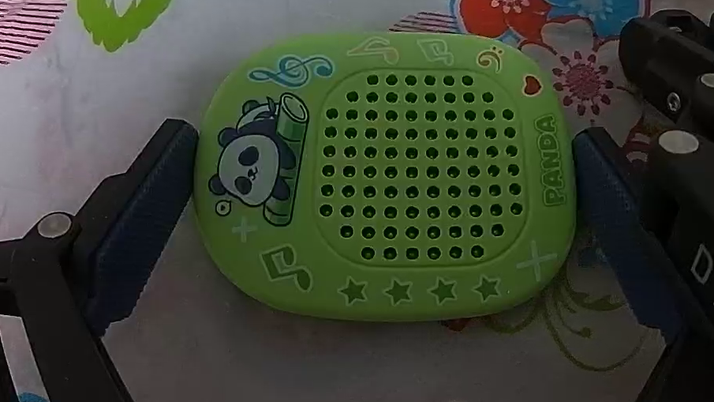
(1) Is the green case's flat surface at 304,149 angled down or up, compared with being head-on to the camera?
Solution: up
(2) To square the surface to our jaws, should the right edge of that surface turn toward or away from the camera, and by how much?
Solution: turn it 1 degree away from the camera
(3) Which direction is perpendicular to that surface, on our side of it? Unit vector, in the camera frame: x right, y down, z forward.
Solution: x=-0.04, y=-0.21, z=-0.98
